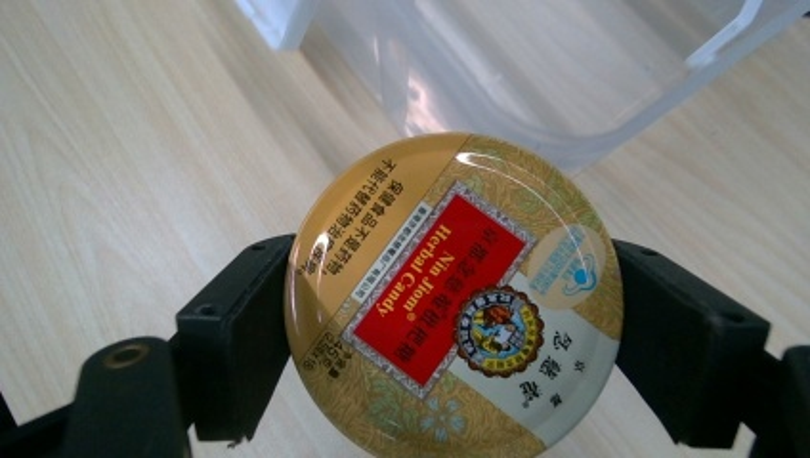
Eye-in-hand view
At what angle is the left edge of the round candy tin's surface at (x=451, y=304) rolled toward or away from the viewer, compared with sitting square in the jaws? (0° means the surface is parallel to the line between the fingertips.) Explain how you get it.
Normal (right, down, forward): (0.00, -0.13, -0.99)
Line between the fingertips: (1.00, 0.01, 0.01)
Result: away from the viewer by 1 deg
